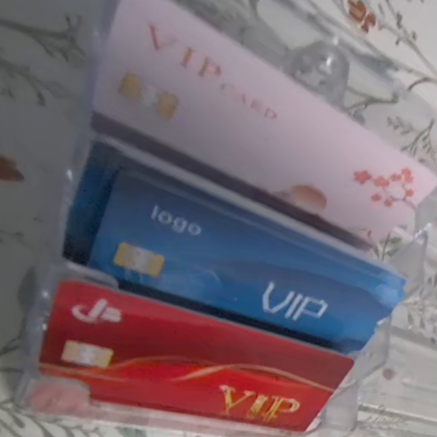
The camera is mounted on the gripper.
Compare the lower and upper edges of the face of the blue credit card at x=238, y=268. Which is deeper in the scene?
Lower
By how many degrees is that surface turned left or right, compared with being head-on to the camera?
Right by 1°
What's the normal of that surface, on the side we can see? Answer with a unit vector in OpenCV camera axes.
x=-0.01, y=0.63, z=-0.78
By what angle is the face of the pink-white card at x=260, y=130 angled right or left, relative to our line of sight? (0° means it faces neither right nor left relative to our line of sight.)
Left by 5°
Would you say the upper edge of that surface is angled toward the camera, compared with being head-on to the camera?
Yes
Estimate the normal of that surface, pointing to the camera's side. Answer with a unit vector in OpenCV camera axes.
x=-0.08, y=0.75, z=-0.65
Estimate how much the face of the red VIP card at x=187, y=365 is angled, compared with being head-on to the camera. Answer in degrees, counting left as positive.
-1
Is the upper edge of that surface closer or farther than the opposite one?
Closer
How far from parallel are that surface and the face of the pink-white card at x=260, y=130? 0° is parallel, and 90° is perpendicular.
13°
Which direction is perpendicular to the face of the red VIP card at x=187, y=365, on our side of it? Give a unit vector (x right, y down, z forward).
x=0.00, y=0.60, z=-0.80
